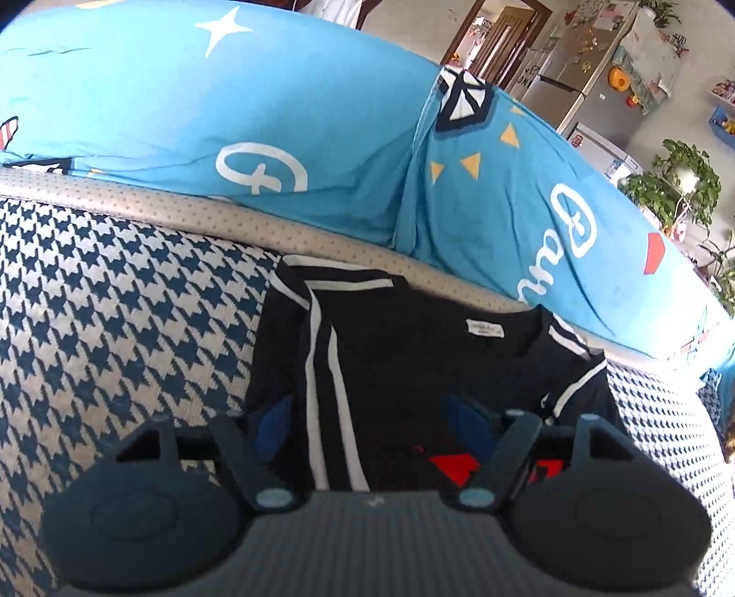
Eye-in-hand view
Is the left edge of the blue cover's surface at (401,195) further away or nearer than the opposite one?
nearer
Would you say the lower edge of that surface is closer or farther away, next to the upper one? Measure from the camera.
farther away
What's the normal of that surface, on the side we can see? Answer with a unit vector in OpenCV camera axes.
(0.12, 0.45, -0.89)
